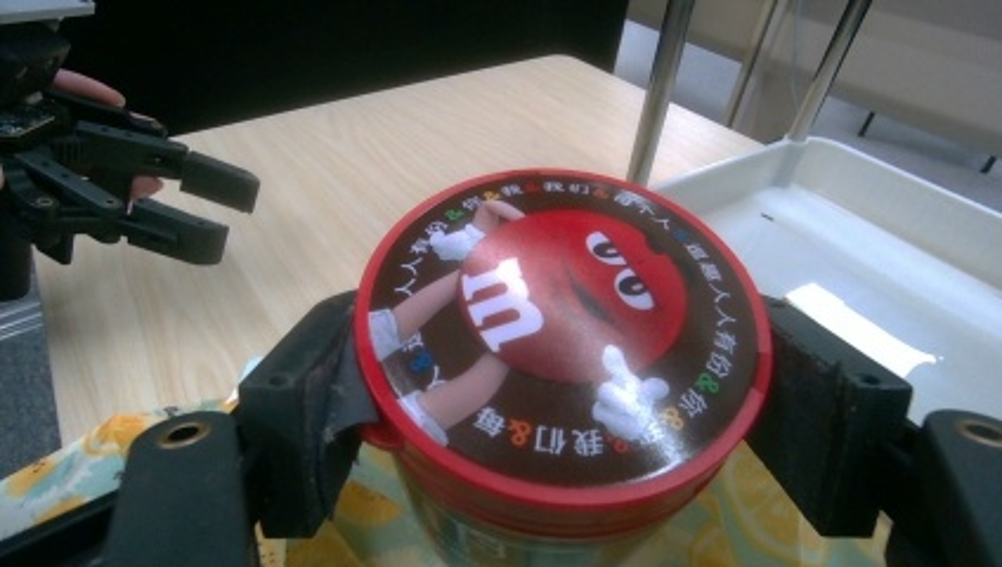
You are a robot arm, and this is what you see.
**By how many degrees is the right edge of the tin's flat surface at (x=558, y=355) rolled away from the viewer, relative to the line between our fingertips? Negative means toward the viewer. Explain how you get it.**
Normal (right, down, forward): [0.04, -0.59, -0.80]
Line between the fingertips: [1.00, 0.01, 0.01]
Result: 2

